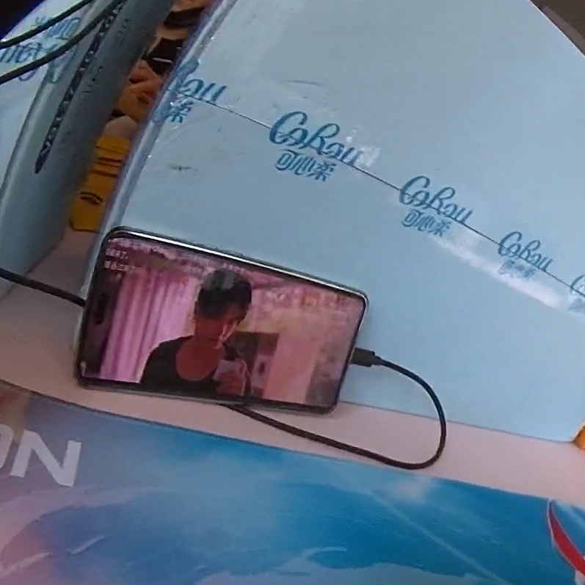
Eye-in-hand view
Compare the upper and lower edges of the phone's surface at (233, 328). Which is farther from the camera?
lower
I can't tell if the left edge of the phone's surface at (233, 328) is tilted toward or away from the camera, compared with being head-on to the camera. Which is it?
toward
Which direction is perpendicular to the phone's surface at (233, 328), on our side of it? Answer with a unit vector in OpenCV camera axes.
x=0.37, y=0.15, z=-0.92
